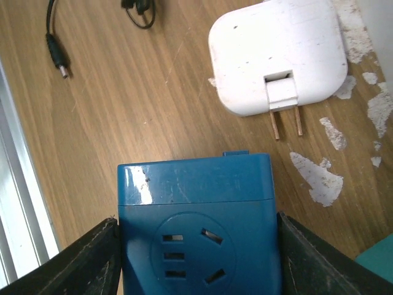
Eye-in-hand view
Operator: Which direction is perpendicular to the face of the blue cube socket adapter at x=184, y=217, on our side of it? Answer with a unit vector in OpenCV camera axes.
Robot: x=-0.13, y=-0.13, z=-0.98
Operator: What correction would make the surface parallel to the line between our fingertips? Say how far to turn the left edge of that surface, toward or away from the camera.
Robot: Turn it 7 degrees toward the camera.
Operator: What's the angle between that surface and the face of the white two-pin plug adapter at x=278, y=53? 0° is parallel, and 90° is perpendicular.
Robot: 8 degrees.
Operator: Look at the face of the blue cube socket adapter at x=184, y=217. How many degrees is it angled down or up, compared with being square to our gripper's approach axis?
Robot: 33 degrees up.
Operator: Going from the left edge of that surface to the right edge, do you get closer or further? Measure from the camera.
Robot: Closer.
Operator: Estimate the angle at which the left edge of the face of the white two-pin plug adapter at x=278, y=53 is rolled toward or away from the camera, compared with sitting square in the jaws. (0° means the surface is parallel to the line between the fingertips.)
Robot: 11 degrees away from the camera.
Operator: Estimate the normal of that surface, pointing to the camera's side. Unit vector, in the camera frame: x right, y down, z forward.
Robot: x=-0.21, y=0.00, z=-0.98
